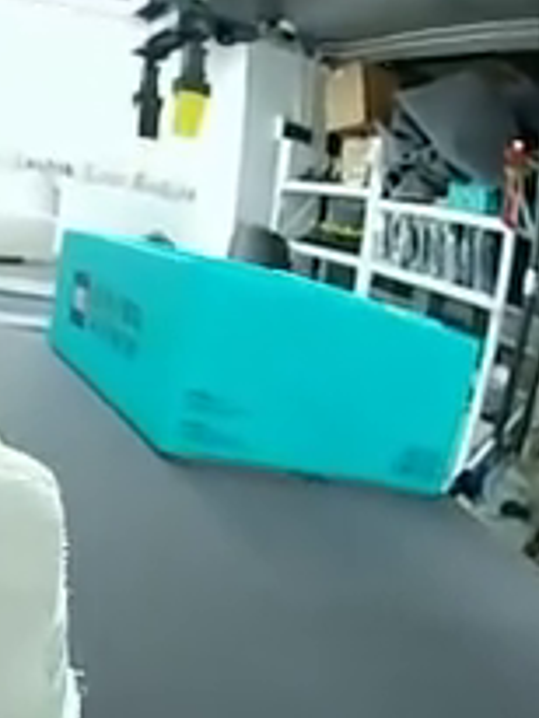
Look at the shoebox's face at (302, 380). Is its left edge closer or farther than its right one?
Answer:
Closer
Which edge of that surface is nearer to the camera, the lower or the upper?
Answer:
Upper
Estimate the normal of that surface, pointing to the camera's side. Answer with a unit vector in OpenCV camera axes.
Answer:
(0.48, 0.24, -0.85)
